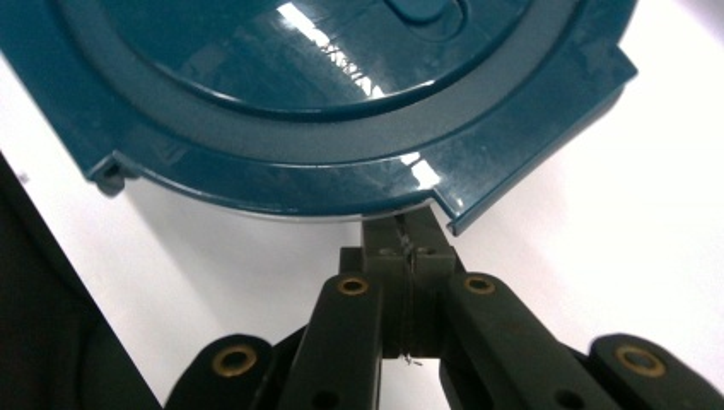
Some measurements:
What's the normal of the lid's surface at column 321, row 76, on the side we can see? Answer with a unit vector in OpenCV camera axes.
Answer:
(-0.01, -0.14, -0.99)
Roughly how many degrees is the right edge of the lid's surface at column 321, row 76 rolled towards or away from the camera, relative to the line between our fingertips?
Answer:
1 deg towards.
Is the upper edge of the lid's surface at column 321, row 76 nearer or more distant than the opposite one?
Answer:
More distant.
